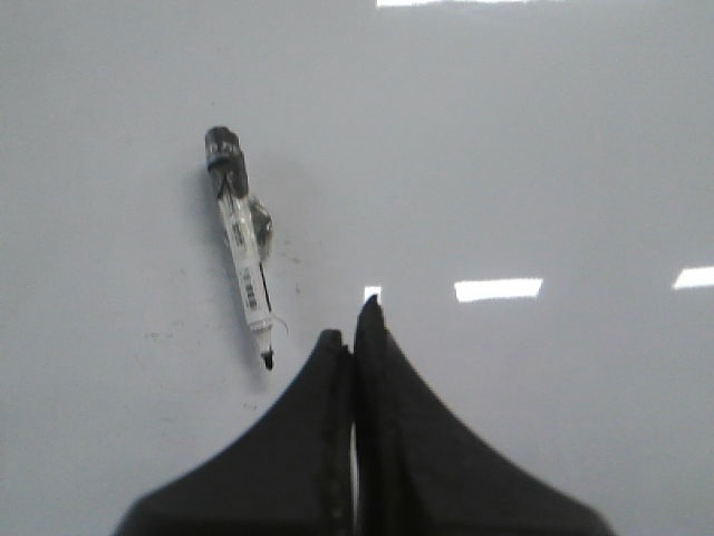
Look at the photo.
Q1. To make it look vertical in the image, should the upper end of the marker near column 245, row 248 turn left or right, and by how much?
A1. turn it right by 12°

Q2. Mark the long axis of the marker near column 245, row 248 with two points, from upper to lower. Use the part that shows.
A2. column 218, row 126 and column 270, row 369

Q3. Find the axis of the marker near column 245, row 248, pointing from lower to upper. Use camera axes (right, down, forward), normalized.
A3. (-0.23, -0.97, 0.03)

